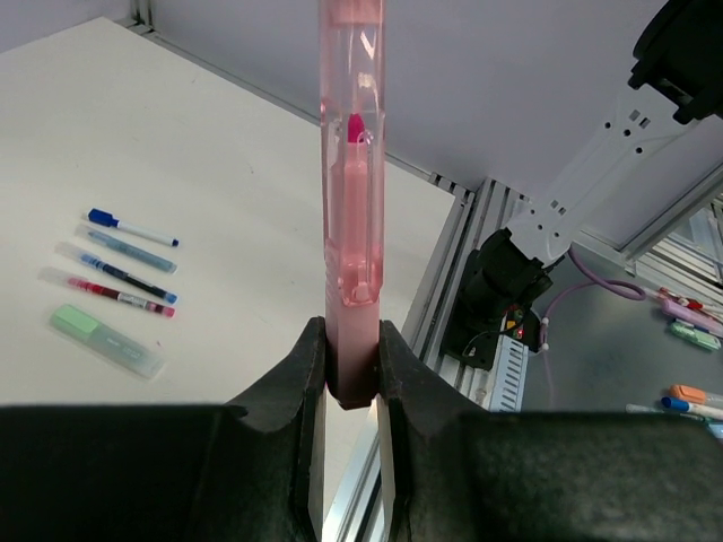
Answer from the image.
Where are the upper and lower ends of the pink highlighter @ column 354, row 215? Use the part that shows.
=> column 351, row 0 and column 356, row 409
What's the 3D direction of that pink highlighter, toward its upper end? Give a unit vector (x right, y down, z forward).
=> x=-0.01, y=-0.94, z=-0.34
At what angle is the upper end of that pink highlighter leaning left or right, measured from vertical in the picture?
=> left by 1°
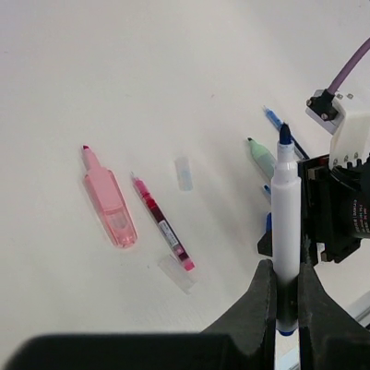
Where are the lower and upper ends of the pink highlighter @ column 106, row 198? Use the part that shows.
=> column 127, row 247 and column 84, row 146
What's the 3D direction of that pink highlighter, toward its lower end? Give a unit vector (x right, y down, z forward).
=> x=0.38, y=0.84, z=-0.39
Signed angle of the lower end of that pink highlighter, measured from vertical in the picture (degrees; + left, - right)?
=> -23
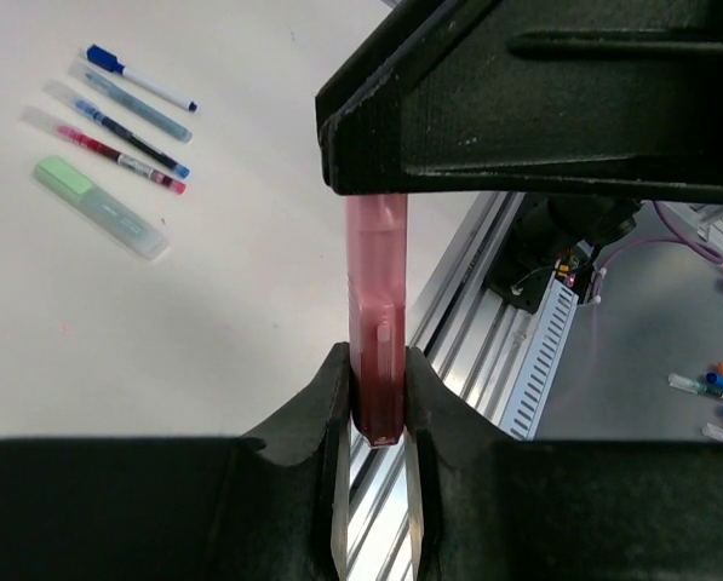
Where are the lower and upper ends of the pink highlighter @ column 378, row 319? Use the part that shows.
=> column 380, row 445 and column 377, row 195
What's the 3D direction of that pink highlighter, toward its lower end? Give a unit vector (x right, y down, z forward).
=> x=0.03, y=0.89, z=0.45
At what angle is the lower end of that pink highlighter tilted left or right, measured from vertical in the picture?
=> right by 1°
